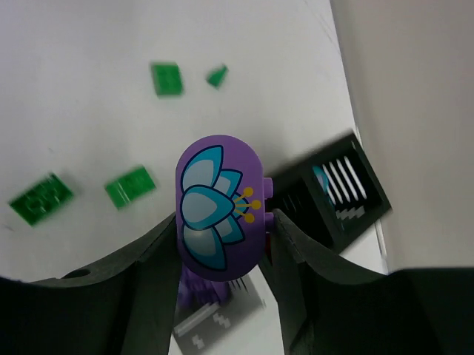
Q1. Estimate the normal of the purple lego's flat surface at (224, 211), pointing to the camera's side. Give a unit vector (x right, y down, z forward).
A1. (0.10, -0.09, -0.99)

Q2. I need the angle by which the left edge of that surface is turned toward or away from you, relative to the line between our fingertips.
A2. toward by 7 degrees

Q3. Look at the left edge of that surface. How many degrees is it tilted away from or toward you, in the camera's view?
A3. toward by 3 degrees

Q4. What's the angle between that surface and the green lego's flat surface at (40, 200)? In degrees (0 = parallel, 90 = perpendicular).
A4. 22 degrees

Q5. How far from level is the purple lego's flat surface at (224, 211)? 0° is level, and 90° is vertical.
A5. 22 degrees

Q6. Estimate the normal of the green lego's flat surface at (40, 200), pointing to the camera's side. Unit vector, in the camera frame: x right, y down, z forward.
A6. (0.42, -0.26, -0.87)

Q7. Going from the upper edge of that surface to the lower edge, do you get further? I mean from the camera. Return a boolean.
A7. false

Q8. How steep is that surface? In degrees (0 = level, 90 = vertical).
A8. 2 degrees

